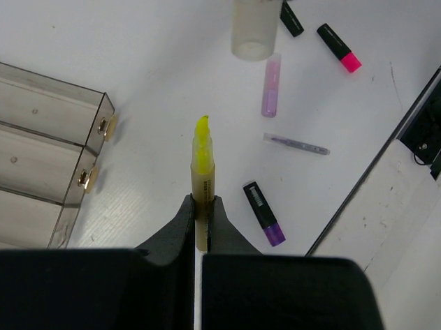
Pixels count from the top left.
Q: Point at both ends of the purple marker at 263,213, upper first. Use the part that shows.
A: 248,183 and 279,243
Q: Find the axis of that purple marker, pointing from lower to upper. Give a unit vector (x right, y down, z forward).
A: (-0.46, -0.88, 0.11)
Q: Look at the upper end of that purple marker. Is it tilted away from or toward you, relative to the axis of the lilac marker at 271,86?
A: toward
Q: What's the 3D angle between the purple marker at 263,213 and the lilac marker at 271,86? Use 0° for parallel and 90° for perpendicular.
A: 35°
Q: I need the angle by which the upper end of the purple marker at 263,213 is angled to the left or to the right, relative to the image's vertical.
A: 28° left
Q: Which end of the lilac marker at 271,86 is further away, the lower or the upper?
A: upper
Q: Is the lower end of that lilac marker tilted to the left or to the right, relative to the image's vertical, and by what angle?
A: 5° left
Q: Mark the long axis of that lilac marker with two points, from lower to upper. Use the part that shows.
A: 268,117 and 274,53
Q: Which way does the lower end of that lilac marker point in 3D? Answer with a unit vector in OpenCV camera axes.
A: (-0.13, 0.96, -0.26)
